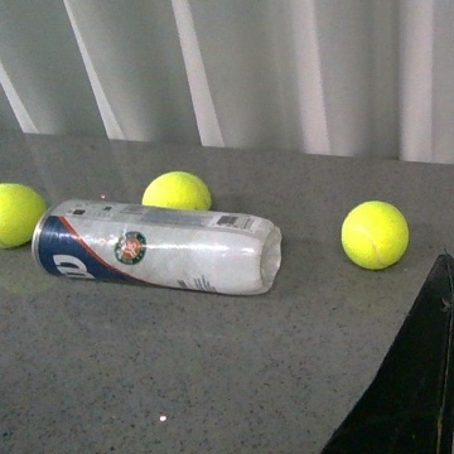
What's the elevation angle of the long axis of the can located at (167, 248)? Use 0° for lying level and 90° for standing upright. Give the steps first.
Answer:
Ends: right (280, 259); left (33, 236)
Axis, left to right (right, down, forward): (0.90, 0.10, -0.43)
Up: (-0.17, -0.80, -0.57)
Result: 1 degree
